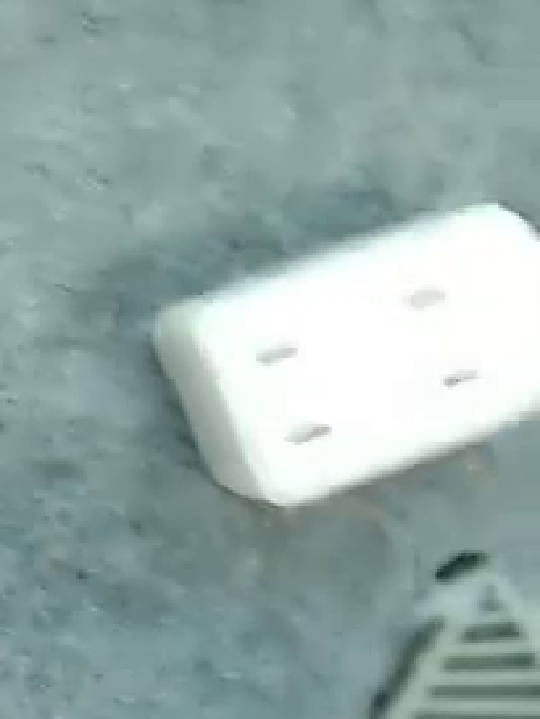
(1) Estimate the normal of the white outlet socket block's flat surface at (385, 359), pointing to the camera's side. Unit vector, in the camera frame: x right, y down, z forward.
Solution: x=0.37, y=0.01, z=-0.93
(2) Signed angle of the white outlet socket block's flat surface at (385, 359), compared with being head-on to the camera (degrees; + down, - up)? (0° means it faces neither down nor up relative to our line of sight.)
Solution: 1
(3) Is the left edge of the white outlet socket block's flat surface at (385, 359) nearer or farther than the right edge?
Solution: Nearer.
